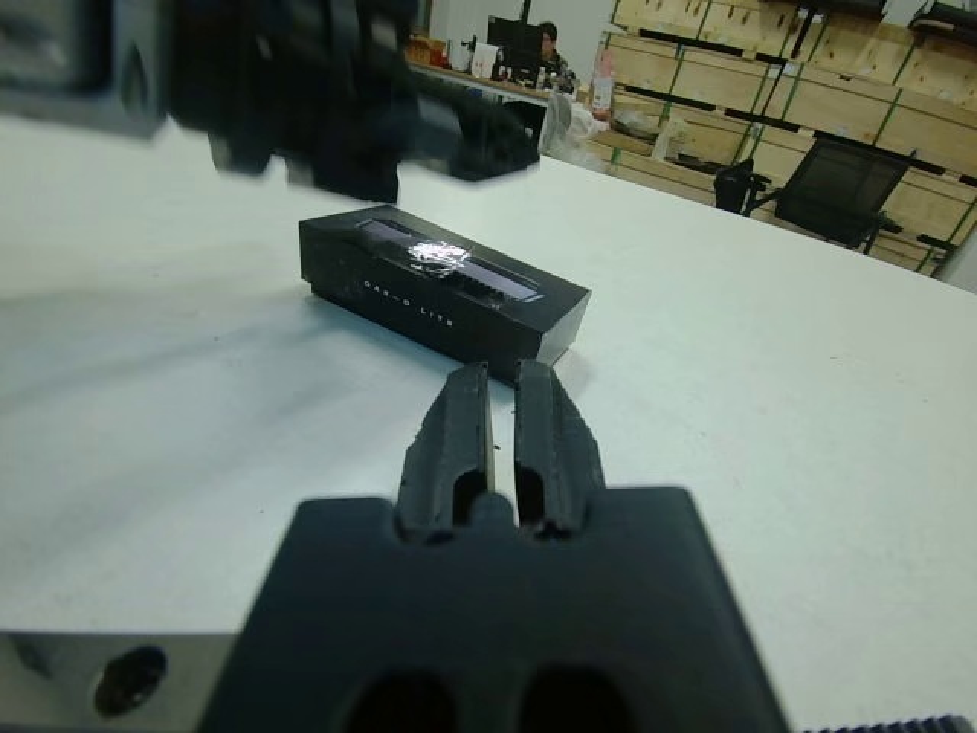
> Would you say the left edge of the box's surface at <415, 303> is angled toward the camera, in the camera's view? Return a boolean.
false
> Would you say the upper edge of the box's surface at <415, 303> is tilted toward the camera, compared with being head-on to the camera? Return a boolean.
true
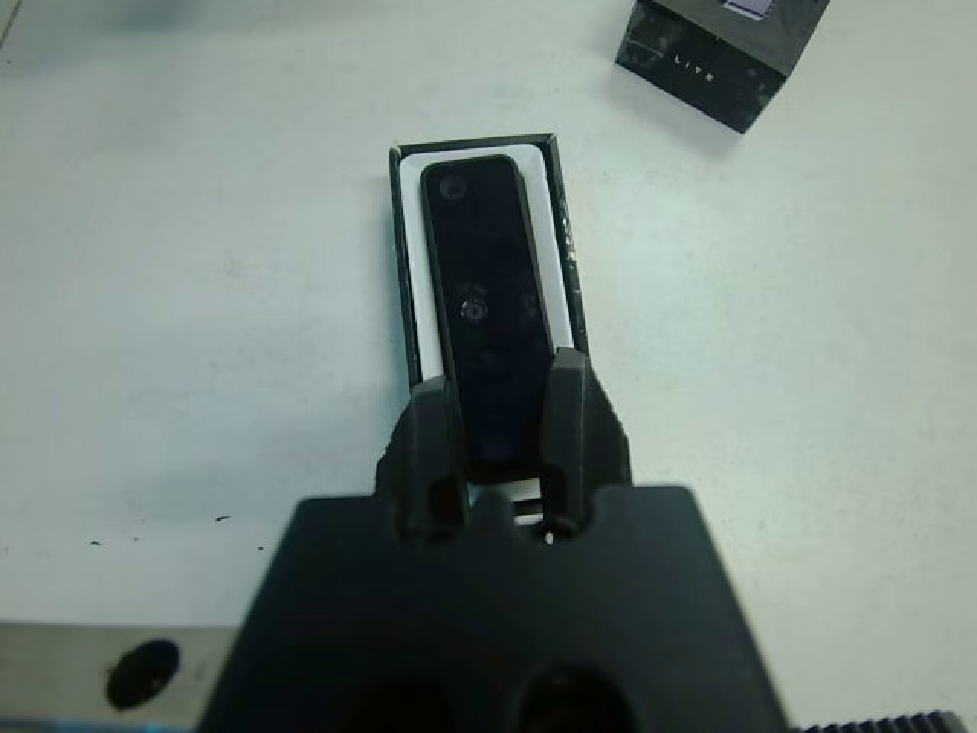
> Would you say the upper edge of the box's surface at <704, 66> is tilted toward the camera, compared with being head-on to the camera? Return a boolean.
true
